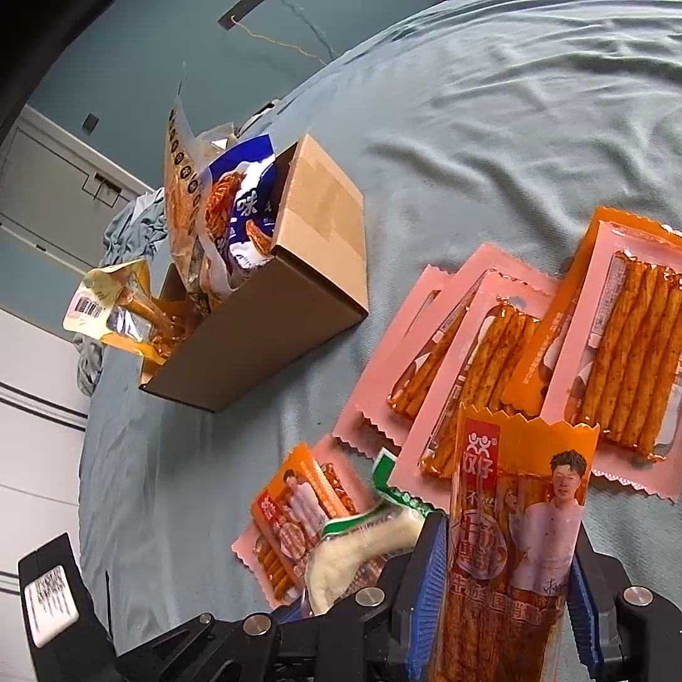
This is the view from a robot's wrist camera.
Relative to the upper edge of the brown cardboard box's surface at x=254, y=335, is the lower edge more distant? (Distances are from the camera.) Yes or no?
yes
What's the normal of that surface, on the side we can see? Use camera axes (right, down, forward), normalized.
x=0.07, y=0.83, z=-0.56
